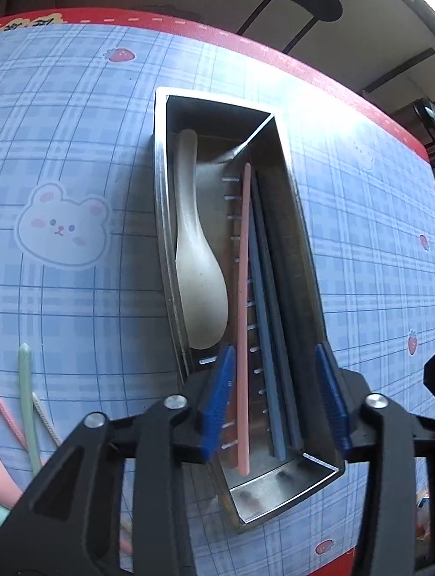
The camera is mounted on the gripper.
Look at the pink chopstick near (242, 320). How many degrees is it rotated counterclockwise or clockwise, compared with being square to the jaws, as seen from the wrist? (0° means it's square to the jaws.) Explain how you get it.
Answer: Ends: upper (247, 163); lower (244, 475)
Axis, lower to upper (right, down, forward): [0.03, -0.99, 0.15]
Fingers: [0.19, -0.28, 0.94]
Result: 0°.
